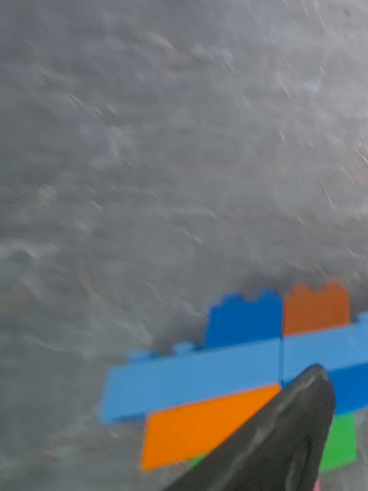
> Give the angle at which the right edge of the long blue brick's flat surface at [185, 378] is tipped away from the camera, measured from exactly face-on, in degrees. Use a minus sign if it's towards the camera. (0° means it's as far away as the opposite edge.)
-15
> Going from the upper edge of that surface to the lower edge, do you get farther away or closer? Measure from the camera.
Closer.
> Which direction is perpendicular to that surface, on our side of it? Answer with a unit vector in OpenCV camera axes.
x=-0.25, y=-0.39, z=-0.88
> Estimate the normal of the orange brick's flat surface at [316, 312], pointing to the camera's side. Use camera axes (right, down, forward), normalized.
x=-0.26, y=-0.37, z=-0.89
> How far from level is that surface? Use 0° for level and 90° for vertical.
0 degrees.
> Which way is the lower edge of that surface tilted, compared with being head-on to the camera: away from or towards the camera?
Towards.
